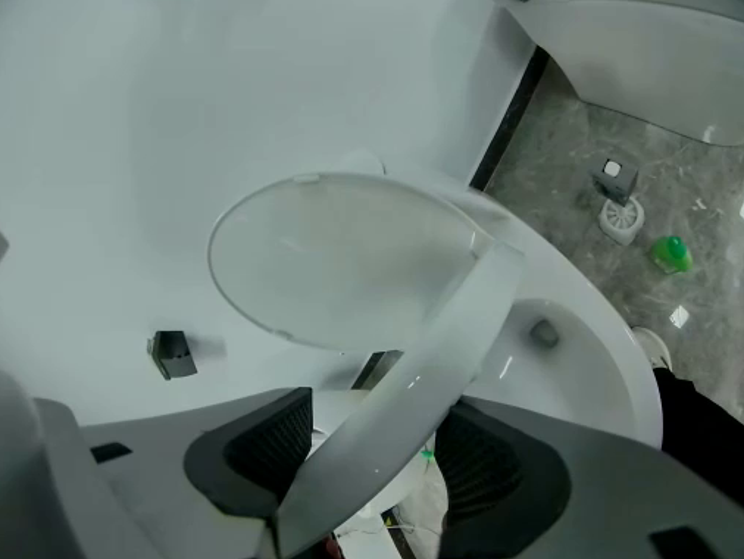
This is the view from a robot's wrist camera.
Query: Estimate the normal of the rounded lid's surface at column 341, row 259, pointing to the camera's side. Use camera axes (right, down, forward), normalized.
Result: (0.20, 0.61, -0.77)
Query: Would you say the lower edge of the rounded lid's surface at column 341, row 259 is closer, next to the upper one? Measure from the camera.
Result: No.
